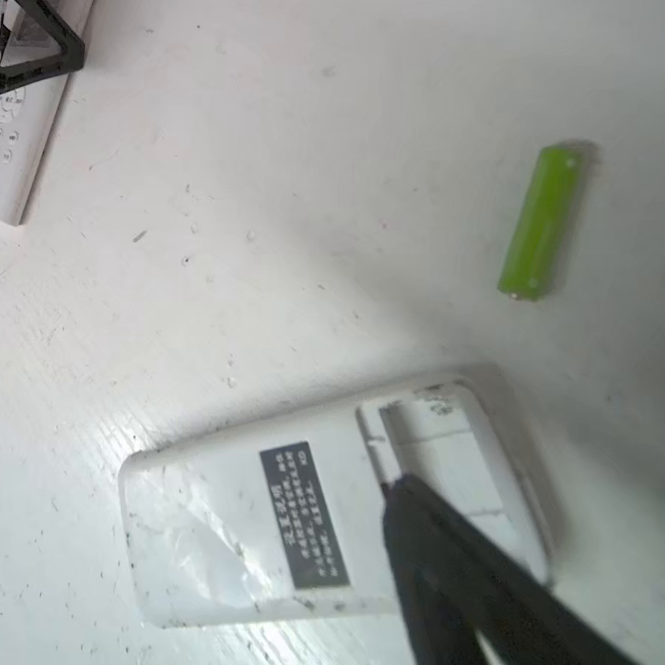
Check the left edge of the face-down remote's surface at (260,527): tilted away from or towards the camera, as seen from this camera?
Away
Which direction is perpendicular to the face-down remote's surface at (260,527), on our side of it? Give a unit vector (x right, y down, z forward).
(-0.24, -0.05, -0.97)
